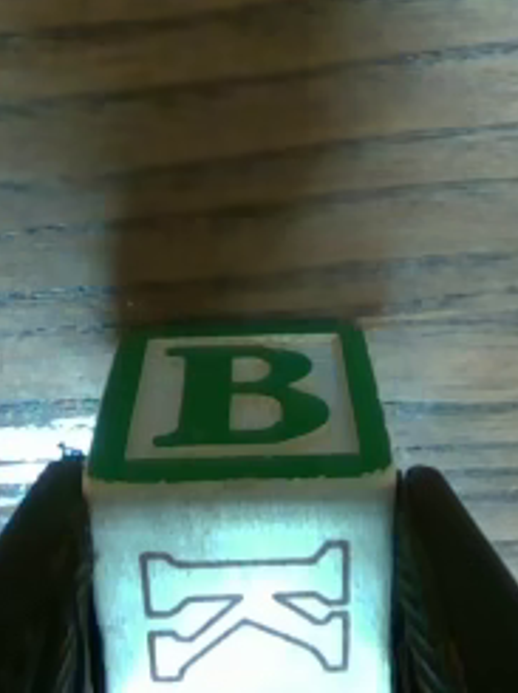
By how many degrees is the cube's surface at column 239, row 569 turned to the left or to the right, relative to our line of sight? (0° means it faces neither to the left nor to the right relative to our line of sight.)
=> Left by 1°.
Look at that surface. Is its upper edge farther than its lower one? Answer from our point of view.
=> Nope.
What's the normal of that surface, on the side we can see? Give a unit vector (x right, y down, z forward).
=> (0.01, 0.40, -0.92)
